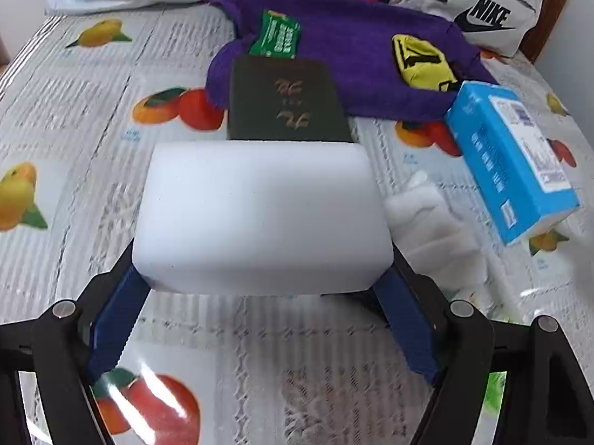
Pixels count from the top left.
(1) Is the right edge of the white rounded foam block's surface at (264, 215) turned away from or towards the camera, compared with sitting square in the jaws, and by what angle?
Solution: 2 degrees away
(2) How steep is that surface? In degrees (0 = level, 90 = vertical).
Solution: 6 degrees
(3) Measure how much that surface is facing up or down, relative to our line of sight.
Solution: 25 degrees up
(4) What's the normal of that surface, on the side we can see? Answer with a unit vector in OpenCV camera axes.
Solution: [0.14, -0.41, -0.90]
